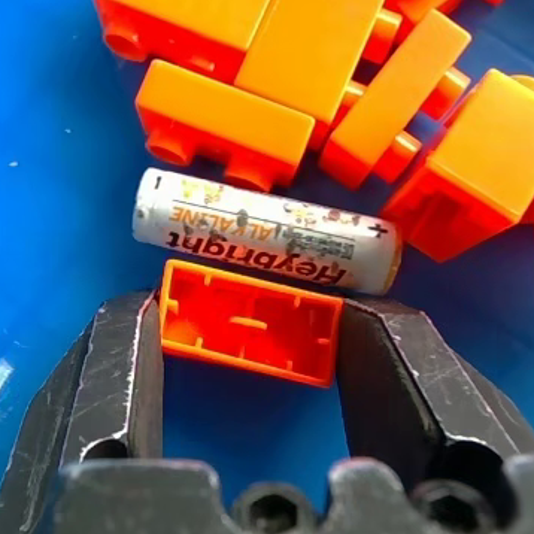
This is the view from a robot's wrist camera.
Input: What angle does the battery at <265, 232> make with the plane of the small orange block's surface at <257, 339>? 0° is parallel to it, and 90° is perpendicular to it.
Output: 2 deg
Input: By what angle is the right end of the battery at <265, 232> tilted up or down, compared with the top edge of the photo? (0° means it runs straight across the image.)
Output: 13 deg down
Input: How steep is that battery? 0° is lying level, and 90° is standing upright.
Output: 0 deg
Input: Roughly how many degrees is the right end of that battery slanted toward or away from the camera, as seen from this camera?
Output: 2 deg away from the camera
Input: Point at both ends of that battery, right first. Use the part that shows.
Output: <398, 263> and <135, 203>
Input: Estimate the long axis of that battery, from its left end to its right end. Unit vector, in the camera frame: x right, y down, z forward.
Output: x=0.97, y=0.23, z=0.05
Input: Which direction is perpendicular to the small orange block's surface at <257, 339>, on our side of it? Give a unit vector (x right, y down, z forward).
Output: x=0.11, y=-0.08, z=-0.99
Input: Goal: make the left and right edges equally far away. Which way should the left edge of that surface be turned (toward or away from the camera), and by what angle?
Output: turn it 5 deg away from the camera
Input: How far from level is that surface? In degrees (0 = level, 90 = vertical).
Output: 6 deg
